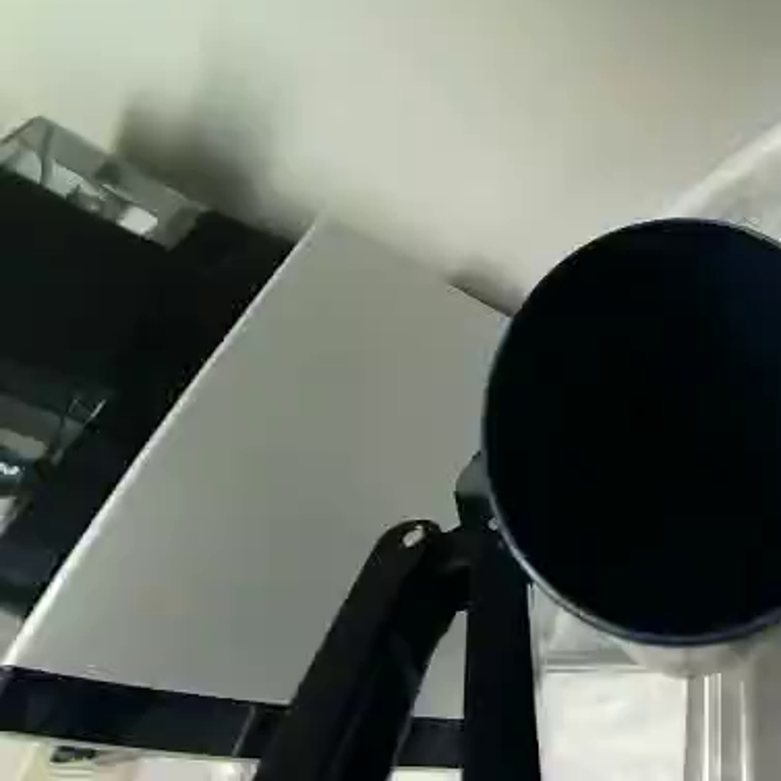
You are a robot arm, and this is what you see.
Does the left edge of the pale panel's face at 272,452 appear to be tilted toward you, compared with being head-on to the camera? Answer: yes
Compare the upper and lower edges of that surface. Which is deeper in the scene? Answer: upper
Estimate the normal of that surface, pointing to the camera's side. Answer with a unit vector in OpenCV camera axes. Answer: [0.38, -0.29, -0.88]
